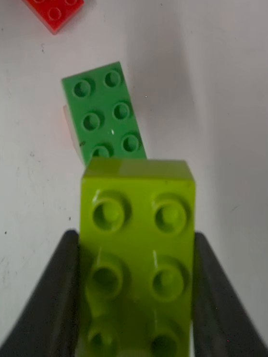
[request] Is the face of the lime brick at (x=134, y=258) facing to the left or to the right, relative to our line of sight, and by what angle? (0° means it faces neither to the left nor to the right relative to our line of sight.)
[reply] Right by 4°.
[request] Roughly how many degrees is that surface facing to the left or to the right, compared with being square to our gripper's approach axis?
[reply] Right by 4°.
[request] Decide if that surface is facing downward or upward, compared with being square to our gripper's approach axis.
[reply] Up.
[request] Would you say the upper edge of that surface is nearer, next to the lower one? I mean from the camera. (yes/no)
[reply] Yes.
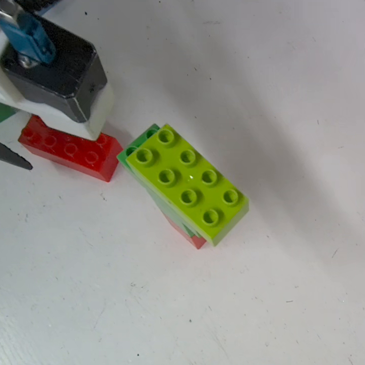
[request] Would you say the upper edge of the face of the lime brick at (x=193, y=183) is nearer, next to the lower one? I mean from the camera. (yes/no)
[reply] No.
